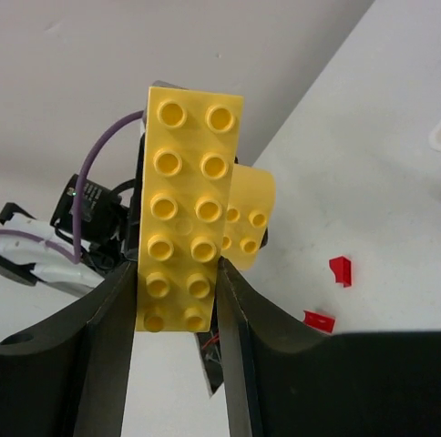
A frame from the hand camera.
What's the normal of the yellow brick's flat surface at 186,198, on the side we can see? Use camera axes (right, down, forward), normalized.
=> x=0.16, y=0.30, z=-0.94
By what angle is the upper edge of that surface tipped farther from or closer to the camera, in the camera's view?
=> 14° closer to the camera
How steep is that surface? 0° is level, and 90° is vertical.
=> 81°
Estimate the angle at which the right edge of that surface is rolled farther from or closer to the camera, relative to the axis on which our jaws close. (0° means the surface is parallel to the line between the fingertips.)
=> 5° farther from the camera
